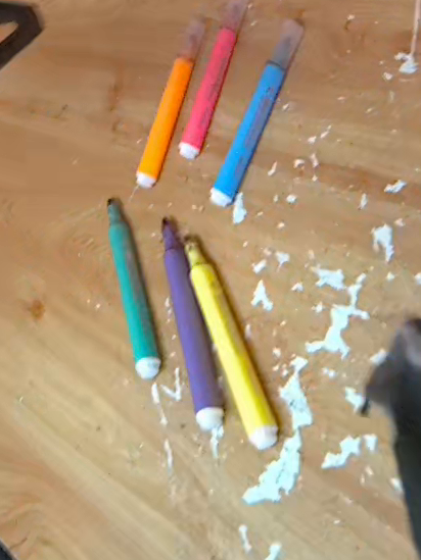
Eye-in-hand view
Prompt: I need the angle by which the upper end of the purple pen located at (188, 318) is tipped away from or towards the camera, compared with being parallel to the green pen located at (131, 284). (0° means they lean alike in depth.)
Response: Towards by 1°

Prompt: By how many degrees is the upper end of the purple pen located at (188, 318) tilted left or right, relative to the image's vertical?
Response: Left by 13°

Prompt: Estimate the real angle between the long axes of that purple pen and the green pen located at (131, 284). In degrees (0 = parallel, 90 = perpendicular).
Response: 3°

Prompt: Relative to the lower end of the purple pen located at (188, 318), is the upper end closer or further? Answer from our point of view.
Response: Further

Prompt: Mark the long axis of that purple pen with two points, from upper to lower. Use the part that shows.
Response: (166, 218) and (214, 431)

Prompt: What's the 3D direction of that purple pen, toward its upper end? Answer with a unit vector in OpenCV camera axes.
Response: x=-0.23, y=-0.84, z=0.49

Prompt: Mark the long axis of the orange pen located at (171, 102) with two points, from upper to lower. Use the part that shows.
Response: (199, 19) and (143, 188)

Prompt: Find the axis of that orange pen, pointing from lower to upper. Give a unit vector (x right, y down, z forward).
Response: x=0.31, y=-0.93, z=0.21

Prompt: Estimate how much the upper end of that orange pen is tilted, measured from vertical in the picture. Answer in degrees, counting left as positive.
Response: -18

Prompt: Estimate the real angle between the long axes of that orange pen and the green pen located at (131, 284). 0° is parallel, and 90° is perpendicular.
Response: 39°

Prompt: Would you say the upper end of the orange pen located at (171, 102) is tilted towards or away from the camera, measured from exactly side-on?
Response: Away

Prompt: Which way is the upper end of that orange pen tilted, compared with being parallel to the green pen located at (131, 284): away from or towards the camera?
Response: Towards

